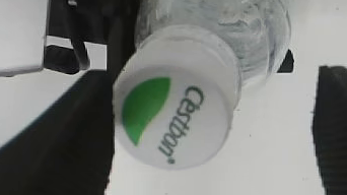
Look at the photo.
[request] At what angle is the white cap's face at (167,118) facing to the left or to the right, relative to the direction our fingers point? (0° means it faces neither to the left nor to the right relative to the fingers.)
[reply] 7° to the left.
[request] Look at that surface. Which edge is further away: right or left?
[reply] The left edge.
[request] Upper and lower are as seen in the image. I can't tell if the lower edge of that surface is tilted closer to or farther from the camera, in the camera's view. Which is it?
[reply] Farther from the camera.
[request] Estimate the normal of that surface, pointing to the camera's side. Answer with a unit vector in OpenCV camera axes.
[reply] [-0.18, 0.48, -0.86]
